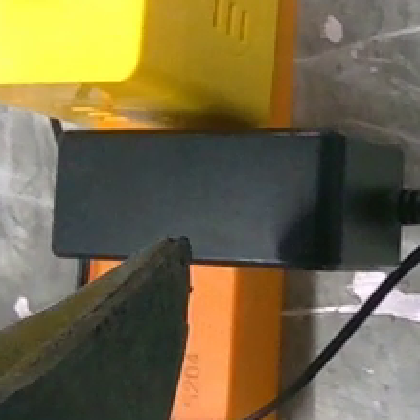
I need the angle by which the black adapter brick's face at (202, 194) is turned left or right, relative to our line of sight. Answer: 29° left
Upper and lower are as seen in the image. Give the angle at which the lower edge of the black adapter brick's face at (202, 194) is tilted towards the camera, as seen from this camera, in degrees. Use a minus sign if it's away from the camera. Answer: 2
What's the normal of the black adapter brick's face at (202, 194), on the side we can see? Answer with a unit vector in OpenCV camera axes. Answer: x=-0.48, y=-0.01, z=-0.88
